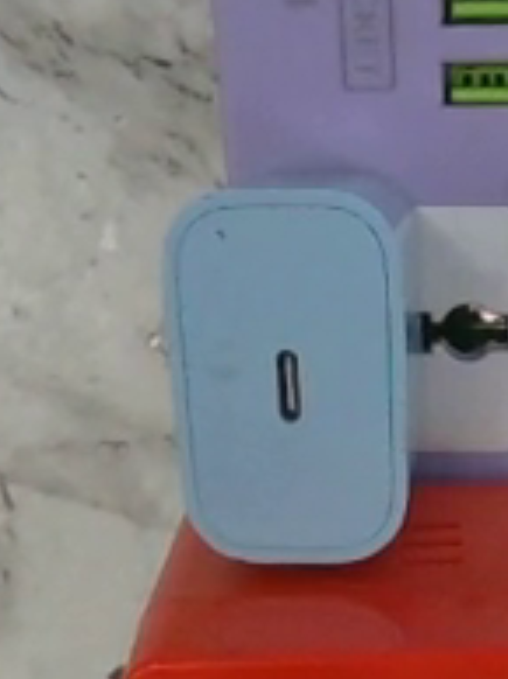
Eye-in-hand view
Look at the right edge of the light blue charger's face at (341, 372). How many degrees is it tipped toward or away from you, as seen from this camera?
toward me by 6 deg
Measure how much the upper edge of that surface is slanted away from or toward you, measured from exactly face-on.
toward me by 9 deg
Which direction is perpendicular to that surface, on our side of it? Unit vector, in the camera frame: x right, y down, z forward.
x=-0.17, y=0.14, z=-0.98
